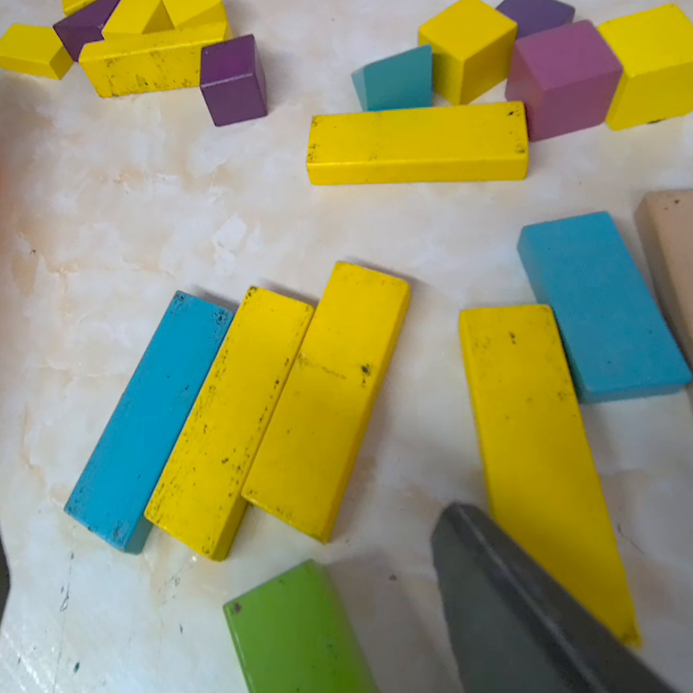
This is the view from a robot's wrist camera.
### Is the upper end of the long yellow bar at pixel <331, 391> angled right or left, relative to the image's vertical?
right

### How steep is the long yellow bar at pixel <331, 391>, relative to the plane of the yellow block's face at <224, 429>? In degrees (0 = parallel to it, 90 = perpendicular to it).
0 degrees

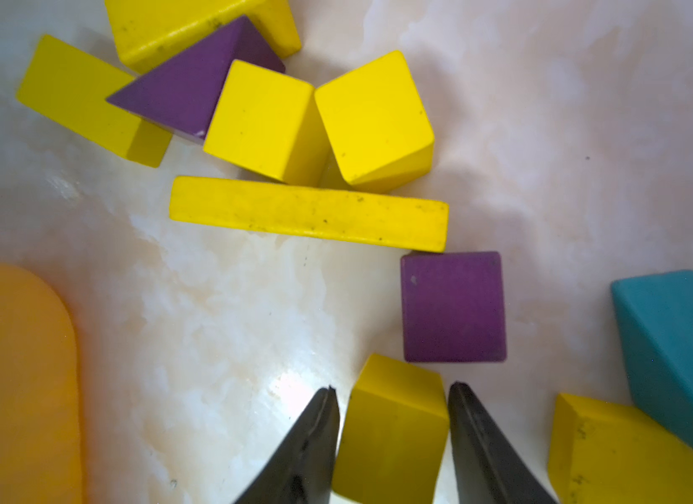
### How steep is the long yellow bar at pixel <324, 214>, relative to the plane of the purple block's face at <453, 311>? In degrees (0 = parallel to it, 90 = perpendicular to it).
1 degree

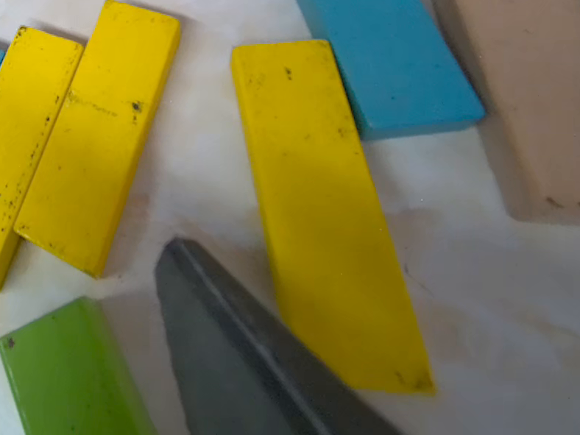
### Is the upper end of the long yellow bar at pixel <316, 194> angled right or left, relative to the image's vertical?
left

